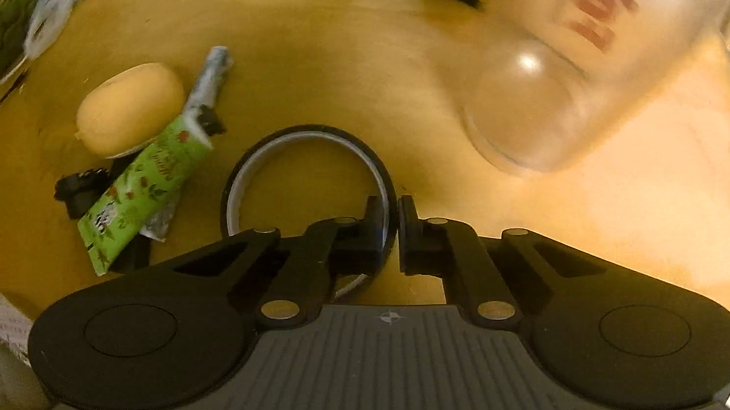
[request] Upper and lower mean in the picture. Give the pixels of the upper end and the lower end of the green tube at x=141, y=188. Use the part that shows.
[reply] x=207, y=120 and x=81, y=259
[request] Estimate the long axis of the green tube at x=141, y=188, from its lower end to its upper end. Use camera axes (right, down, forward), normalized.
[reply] [0.73, -0.68, -0.04]
